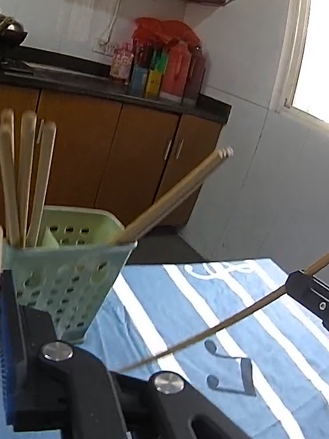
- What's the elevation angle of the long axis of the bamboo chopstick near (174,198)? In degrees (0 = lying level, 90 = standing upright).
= 64°
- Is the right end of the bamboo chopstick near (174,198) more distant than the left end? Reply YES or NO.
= NO
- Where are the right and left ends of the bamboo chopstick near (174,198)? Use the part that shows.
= (230,146) and (115,247)
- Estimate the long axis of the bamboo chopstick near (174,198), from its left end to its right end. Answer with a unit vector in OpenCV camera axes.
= x=0.73, y=-0.57, z=-0.38
